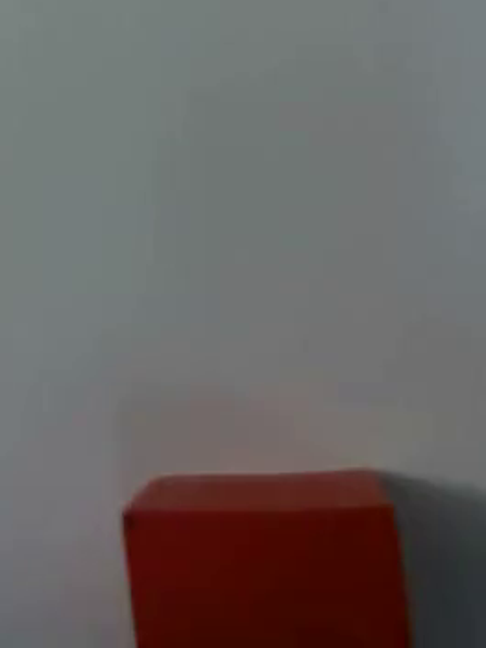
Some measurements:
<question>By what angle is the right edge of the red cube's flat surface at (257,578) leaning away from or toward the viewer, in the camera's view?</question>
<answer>3 degrees toward the viewer</answer>
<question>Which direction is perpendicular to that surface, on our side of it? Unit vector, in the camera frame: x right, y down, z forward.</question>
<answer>[-0.06, -0.14, -0.99]</answer>
